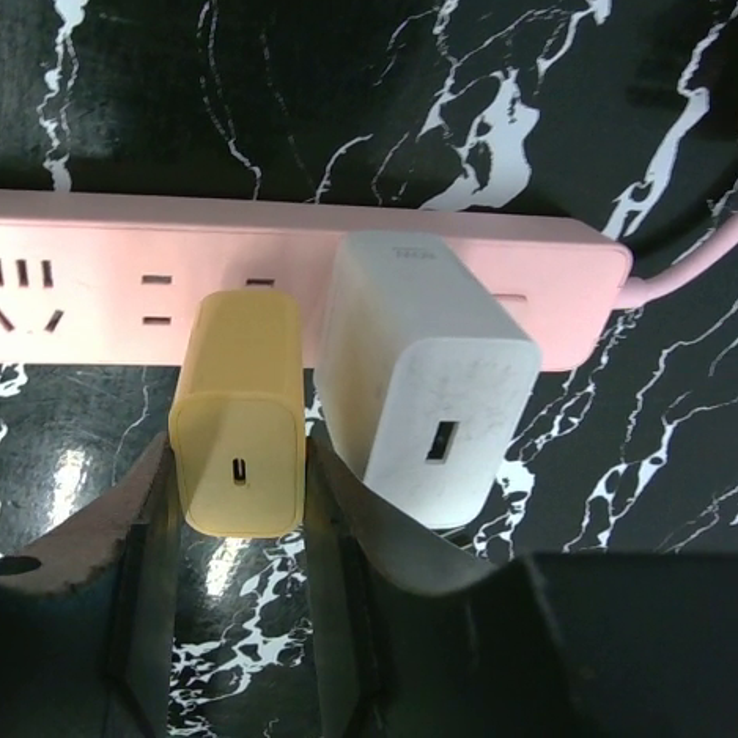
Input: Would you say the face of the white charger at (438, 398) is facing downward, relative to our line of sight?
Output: yes
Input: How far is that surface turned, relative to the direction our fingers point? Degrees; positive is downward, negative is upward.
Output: -16
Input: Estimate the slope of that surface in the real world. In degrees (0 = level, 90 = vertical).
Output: 1 degree
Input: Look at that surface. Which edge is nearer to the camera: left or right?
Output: left
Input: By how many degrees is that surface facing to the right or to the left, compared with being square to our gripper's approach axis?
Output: 6 degrees right
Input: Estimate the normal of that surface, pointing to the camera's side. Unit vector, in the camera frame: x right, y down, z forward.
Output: (0.26, 0.55, -0.79)
